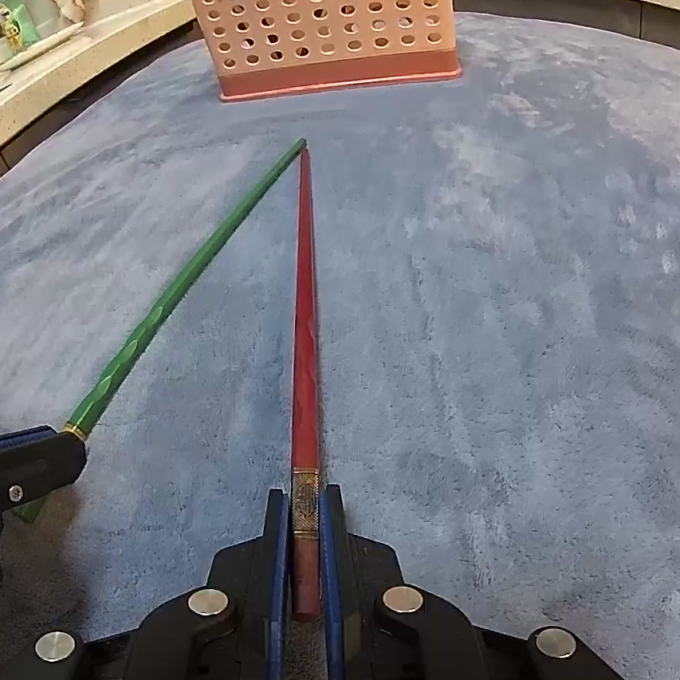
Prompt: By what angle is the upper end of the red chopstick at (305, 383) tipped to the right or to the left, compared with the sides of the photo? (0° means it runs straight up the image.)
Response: 0°.

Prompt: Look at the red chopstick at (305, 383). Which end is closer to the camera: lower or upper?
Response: The lower end.

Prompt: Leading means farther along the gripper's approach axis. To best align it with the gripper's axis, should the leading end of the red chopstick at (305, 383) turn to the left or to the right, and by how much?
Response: 0°.

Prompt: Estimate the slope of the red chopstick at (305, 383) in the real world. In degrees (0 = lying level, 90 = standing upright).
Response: 5°.

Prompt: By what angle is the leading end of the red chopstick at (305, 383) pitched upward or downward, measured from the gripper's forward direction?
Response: Upward by 34°.

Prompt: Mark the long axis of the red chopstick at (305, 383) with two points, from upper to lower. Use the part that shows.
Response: (305, 147) and (305, 619)

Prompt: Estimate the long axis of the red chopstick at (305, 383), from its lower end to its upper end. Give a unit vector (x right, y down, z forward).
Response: x=-0.05, y=-0.70, z=0.71

